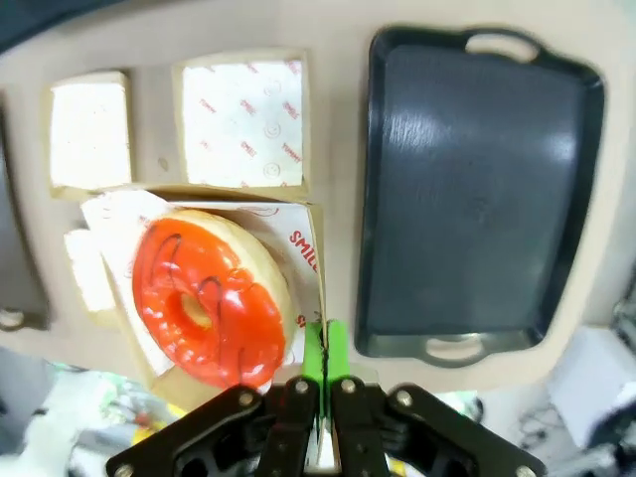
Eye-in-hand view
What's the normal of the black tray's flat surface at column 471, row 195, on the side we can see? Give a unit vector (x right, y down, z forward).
x=-0.02, y=0.41, z=-0.91
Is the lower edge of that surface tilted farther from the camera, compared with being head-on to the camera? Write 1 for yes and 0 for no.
1
